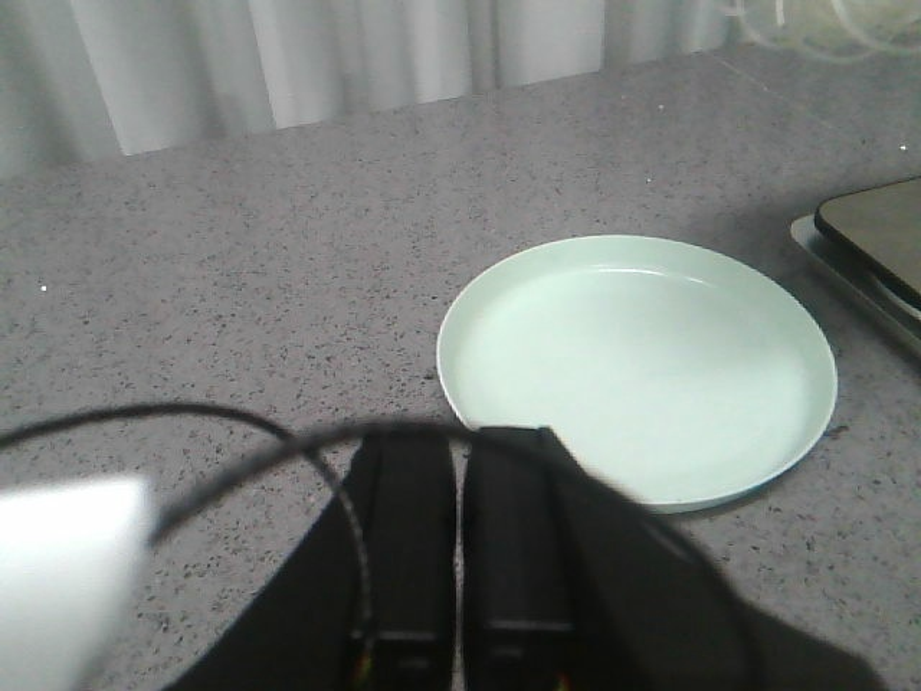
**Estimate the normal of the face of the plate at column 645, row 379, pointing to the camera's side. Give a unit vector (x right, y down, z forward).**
(-0.09, -0.73, -0.68)

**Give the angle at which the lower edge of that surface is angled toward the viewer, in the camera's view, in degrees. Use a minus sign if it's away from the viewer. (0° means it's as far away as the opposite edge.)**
45

